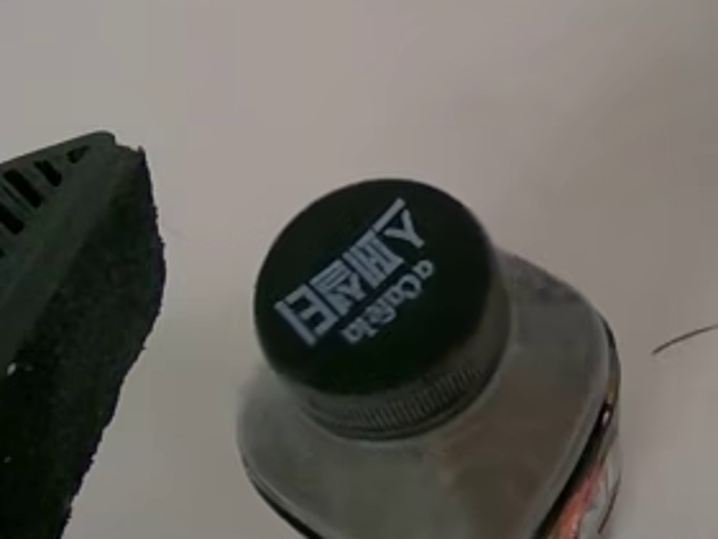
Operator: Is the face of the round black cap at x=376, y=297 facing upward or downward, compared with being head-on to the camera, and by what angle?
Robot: 25 deg up
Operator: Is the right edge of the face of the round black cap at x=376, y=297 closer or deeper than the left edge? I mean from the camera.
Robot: closer
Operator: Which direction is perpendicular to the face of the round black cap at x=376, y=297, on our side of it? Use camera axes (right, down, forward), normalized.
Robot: [-0.23, -0.44, -0.87]
